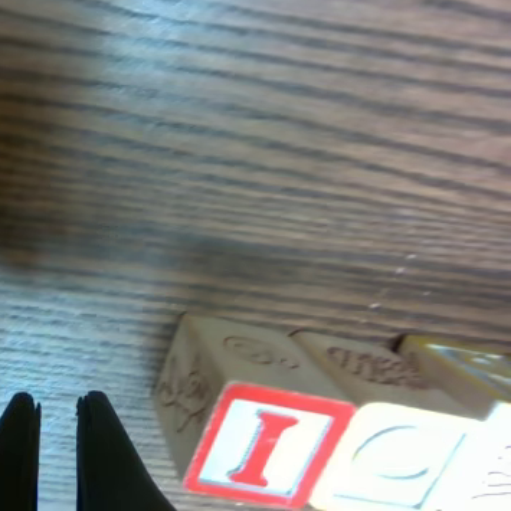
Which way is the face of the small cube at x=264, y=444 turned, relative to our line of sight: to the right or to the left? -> To the right.
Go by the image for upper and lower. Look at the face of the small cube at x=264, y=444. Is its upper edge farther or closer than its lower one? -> Closer.
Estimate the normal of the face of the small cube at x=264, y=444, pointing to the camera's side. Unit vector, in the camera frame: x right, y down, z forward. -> [0.38, 0.33, -0.86]
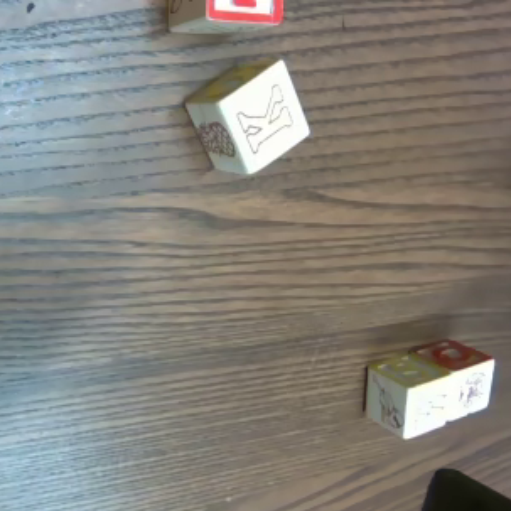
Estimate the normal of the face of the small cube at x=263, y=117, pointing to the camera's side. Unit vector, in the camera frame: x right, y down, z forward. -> [0.53, 0.23, -0.81]
